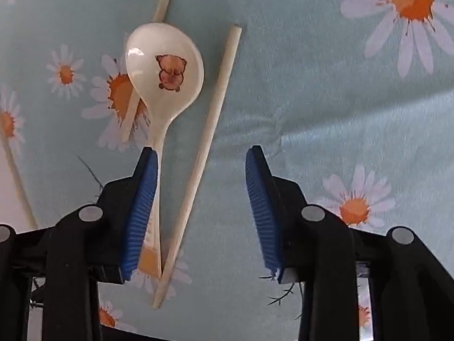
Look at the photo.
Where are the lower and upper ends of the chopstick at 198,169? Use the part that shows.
155,309 and 237,25
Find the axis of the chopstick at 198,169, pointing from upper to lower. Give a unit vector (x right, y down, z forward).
x=-0.28, y=0.87, z=0.41
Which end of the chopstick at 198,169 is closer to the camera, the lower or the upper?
the upper end
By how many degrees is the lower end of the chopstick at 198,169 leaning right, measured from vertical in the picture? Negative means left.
-16
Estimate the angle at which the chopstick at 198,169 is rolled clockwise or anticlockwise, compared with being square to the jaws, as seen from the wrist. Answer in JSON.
{"direction": "clockwise", "degrees": 14}
